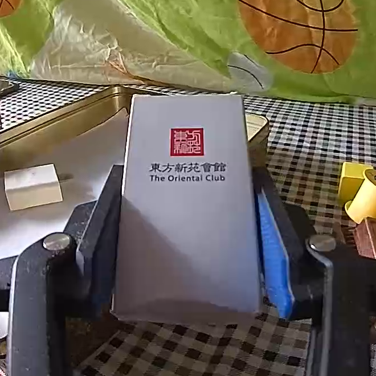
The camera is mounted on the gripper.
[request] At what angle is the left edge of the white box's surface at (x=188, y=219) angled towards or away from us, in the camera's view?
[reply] away by 3 degrees
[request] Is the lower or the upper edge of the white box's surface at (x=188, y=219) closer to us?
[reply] lower
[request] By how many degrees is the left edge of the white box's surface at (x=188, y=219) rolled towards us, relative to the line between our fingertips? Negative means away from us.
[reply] -3
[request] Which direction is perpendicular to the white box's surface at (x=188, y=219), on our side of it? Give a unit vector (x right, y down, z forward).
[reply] x=-0.05, y=-0.38, z=-0.92
